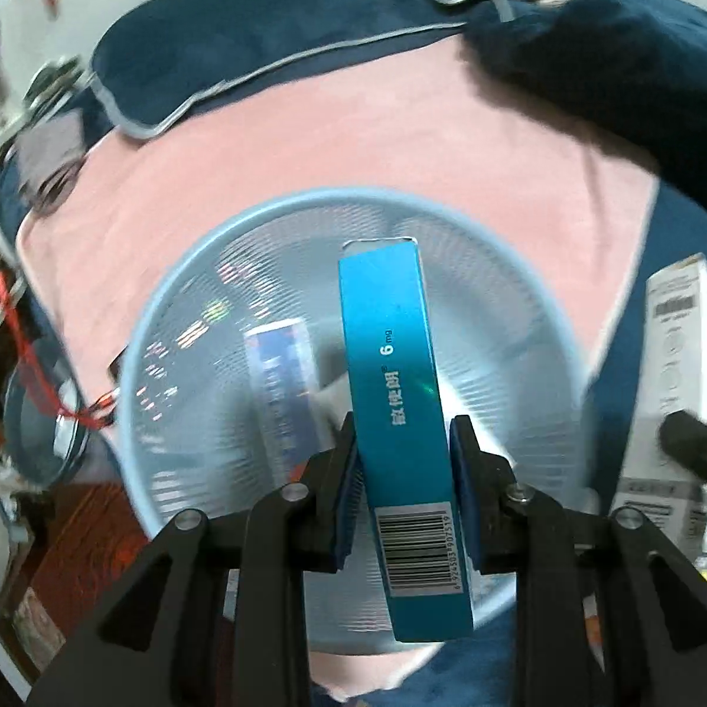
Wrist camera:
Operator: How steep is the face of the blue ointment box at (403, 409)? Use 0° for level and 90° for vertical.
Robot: 20 degrees
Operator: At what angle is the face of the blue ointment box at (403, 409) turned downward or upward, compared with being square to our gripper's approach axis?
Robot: Up by 23 degrees
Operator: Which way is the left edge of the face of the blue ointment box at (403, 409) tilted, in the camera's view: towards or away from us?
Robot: Away
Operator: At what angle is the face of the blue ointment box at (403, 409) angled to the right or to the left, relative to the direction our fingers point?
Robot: Left by 8 degrees
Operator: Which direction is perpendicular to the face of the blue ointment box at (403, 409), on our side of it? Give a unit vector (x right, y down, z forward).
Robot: [-0.28, -0.08, -0.96]
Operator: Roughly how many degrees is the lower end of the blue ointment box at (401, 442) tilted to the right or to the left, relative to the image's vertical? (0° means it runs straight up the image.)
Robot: Right by 8 degrees
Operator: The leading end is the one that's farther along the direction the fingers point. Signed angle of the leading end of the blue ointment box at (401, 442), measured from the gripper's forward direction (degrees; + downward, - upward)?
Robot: -66
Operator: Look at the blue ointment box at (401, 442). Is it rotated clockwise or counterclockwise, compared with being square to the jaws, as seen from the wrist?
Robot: CCW
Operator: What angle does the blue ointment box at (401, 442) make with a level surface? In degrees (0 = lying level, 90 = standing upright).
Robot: 12 degrees
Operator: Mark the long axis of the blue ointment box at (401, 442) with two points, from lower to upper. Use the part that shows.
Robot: (434, 641) and (374, 239)
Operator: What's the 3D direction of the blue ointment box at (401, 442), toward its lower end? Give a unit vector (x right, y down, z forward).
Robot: [0.12, 0.99, -0.12]
